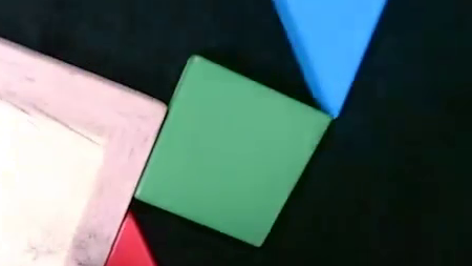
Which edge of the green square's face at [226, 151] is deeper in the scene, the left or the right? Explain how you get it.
Normal (right, down, forward): (0.22, 0.16, -0.96)
Result: right
